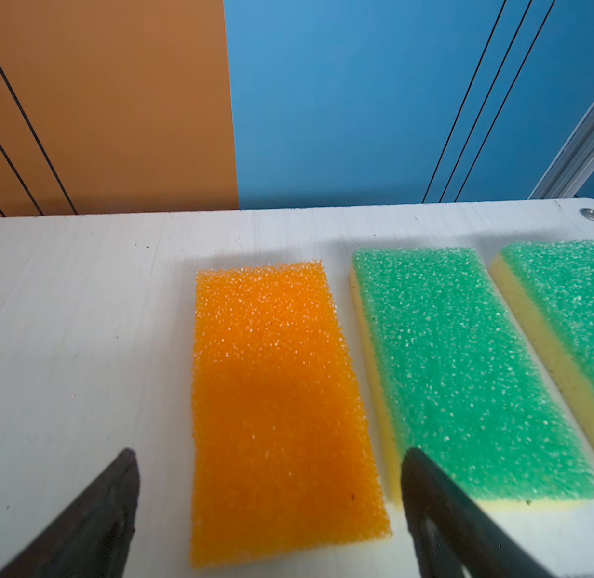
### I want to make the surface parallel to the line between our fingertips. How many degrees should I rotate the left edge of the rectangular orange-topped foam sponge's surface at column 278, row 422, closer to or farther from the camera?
Turn it closer to the camera by 1°

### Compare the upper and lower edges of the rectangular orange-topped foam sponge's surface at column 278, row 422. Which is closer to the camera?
The lower edge

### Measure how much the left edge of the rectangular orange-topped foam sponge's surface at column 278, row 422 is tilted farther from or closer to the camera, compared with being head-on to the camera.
Closer to the camera by 1°

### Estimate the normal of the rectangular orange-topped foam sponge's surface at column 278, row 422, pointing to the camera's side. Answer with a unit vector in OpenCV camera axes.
x=0.05, y=-0.63, z=-0.77

